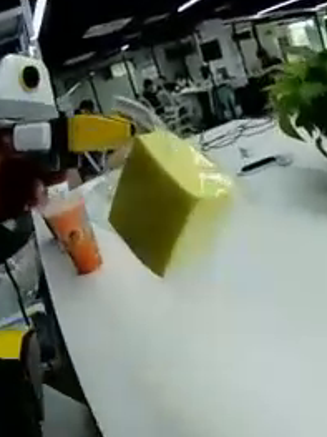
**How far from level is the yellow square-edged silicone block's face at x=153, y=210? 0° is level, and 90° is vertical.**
75°

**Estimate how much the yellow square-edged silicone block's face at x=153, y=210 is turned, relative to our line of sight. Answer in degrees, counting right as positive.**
-49

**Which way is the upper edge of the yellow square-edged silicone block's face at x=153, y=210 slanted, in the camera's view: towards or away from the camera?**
towards

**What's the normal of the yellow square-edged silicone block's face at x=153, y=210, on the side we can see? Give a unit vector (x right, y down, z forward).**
(-0.72, 0.24, -0.66)

